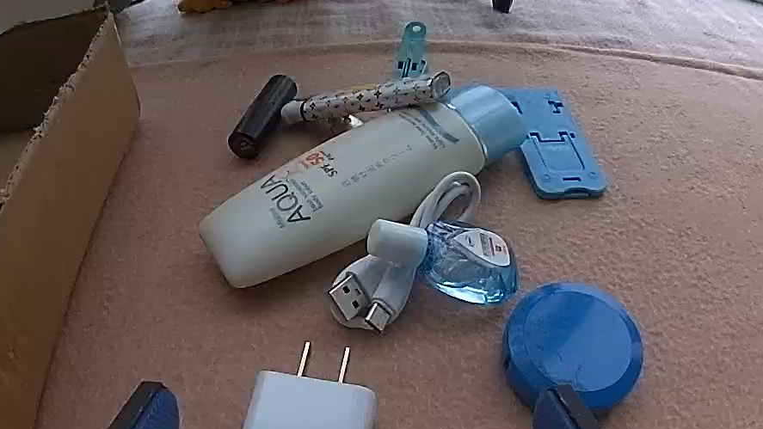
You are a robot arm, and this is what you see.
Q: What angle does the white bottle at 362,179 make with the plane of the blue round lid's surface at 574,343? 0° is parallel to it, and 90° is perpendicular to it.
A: 5 deg.
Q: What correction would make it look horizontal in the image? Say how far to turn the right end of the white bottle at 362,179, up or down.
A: Turn it 29 deg down.
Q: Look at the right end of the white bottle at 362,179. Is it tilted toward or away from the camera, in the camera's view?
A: Away.
